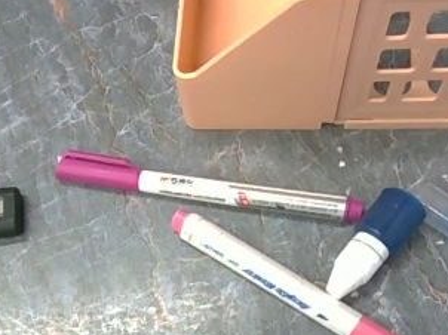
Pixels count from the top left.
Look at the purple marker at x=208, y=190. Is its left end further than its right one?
yes
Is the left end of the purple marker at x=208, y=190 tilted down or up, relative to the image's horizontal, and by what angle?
up by 9°
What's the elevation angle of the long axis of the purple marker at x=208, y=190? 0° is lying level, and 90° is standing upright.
0°
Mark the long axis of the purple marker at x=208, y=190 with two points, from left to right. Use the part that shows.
x=56, y=167 and x=363, y=213
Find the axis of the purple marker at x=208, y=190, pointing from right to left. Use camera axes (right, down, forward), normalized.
[-0.98, -0.15, 0.14]
